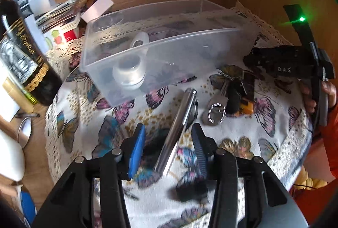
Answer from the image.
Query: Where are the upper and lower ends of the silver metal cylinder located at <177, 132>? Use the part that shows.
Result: <194, 89> and <158, 173>
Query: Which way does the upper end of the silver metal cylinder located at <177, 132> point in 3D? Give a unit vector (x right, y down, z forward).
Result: (0.39, -0.82, 0.42)
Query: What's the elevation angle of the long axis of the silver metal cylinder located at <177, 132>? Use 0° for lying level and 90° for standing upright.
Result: 0°
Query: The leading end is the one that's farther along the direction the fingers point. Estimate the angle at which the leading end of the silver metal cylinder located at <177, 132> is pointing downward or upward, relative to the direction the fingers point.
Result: upward by 40°
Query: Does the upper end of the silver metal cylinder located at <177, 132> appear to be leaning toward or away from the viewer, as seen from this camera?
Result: away from the viewer
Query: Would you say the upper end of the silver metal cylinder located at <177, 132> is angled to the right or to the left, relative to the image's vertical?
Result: to the right
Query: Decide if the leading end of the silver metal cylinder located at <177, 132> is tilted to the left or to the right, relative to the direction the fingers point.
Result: to the right
